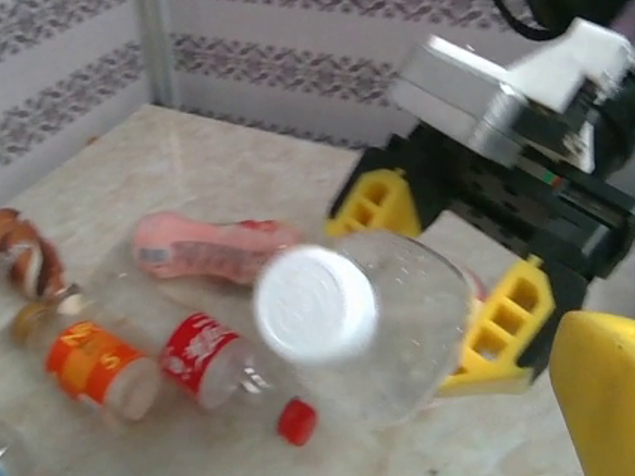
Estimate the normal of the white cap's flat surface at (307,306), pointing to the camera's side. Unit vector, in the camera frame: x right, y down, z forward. [-0.28, -0.20, -0.94]
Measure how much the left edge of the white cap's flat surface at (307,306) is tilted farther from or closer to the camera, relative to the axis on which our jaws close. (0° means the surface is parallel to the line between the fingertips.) Farther by 22 degrees.
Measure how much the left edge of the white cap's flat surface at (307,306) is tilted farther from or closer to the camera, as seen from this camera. Farther by 17 degrees.
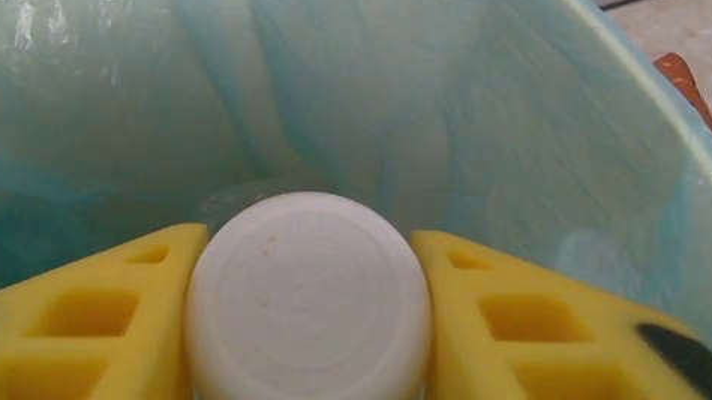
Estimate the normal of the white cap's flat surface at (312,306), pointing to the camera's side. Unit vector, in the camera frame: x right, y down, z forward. [0.07, -0.44, -0.89]
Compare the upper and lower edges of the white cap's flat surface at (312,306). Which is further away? Upper.
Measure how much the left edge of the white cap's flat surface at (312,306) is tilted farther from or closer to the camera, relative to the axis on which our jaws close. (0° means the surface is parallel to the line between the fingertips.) 0 degrees.
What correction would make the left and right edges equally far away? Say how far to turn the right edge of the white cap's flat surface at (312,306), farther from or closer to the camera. Turn it closer to the camera by 1 degree.
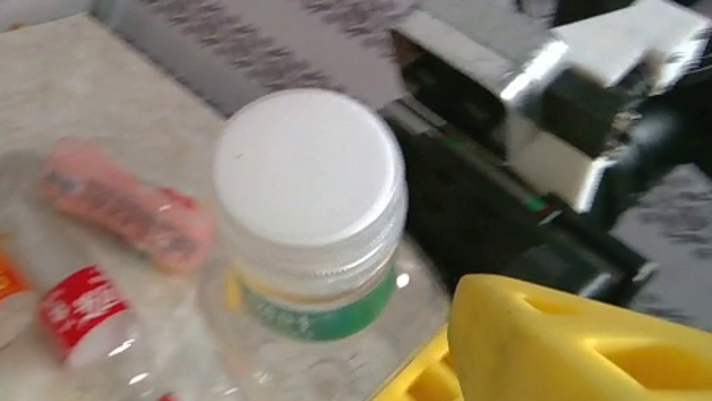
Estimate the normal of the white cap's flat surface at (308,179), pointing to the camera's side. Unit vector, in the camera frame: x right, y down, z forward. [0.06, -0.38, -0.92]
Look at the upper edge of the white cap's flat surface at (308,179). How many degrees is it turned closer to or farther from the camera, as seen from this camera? Farther by 24 degrees.
